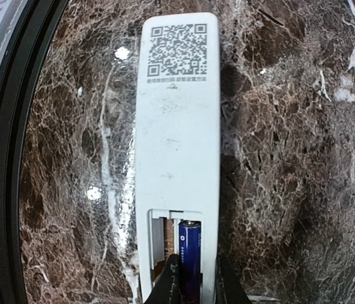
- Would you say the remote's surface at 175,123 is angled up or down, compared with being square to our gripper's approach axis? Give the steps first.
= Normal (right, down, forward): (-0.18, 0.01, -0.98)
Fingers: (0.08, -0.43, 0.90)
Result: up
